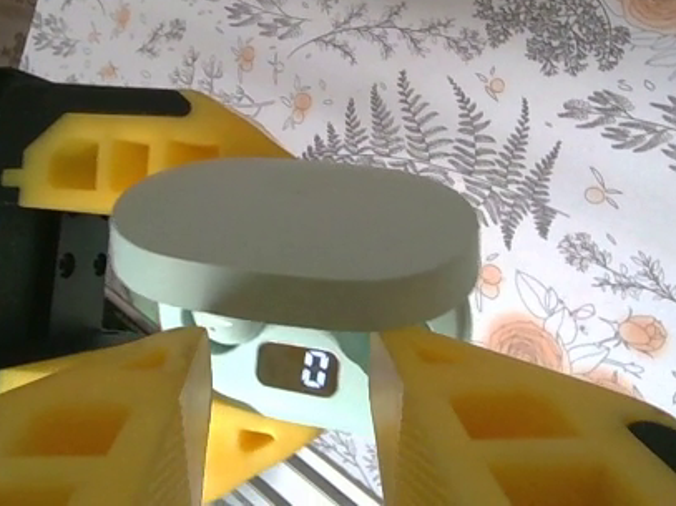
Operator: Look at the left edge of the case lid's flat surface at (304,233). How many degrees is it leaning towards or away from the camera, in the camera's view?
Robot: Away by 3 degrees.
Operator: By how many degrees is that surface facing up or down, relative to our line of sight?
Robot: Up by 58 degrees.
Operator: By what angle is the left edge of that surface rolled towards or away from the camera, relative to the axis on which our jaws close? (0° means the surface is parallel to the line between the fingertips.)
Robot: Away by 1 degree.
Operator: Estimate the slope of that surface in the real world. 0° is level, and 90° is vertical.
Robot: 67 degrees.
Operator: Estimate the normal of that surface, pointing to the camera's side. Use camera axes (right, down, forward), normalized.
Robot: x=0.00, y=-0.83, z=-0.55
